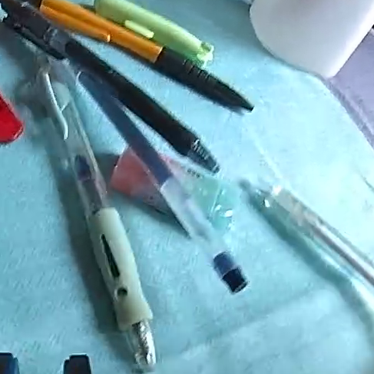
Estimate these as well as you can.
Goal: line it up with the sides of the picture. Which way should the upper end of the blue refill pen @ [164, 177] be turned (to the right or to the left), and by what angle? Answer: Turn it 36 deg right
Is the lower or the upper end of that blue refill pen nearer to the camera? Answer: Lower
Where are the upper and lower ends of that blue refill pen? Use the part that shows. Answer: [80, 70] and [241, 289]
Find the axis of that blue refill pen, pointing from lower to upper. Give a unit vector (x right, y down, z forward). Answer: x=-0.56, y=-0.75, z=0.36
